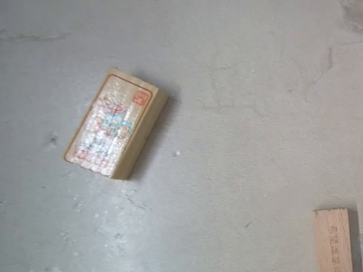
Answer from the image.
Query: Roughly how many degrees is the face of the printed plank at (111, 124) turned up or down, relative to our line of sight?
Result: up by 15°
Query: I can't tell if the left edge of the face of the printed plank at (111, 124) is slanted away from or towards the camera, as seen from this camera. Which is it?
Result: away
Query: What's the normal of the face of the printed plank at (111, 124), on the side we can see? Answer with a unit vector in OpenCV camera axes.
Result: [-0.35, -0.21, -0.91]
